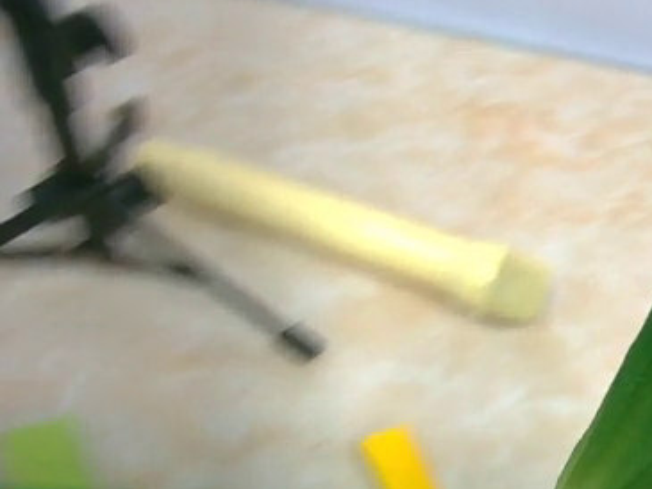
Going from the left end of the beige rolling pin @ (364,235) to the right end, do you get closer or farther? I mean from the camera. closer
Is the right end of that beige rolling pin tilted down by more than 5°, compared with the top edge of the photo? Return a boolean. true
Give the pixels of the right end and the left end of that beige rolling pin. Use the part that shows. (547,297) and (135,158)
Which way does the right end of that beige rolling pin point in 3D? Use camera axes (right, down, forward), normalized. (0.89, 0.31, -0.35)
